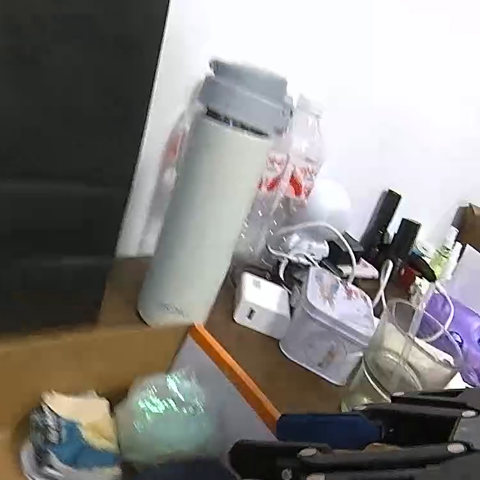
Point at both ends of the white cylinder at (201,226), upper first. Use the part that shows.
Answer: (233,122) and (165,330)
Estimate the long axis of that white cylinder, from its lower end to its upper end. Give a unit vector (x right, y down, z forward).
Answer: (0.35, -0.87, -0.34)
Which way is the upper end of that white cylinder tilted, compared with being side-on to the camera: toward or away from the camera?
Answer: toward
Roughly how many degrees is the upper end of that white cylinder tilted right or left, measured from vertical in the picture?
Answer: 18° right
